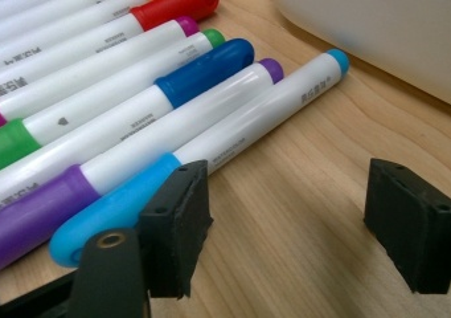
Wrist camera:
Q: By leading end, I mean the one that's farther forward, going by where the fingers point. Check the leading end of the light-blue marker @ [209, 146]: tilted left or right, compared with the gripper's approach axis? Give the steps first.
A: Ends: right [347, 59]; left [47, 249]
Axis, left to right (right, down, forward): x=0.81, y=-0.54, z=0.22
Fingers: x=0.12, y=-0.31, z=0.94
Result: right
